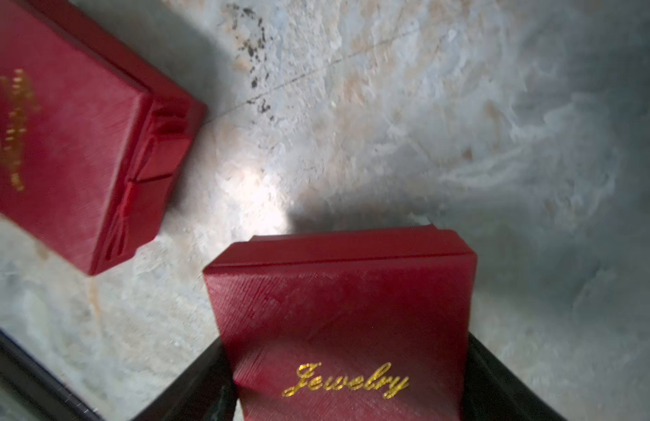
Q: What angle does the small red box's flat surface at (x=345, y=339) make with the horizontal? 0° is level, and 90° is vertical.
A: 8 degrees
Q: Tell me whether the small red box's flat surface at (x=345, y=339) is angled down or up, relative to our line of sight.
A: down
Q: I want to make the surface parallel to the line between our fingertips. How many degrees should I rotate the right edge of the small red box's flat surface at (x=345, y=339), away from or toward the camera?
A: turn it away from the camera by 1 degree
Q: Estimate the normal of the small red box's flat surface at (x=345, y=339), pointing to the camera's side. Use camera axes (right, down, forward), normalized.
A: x=-0.10, y=0.25, z=-0.96
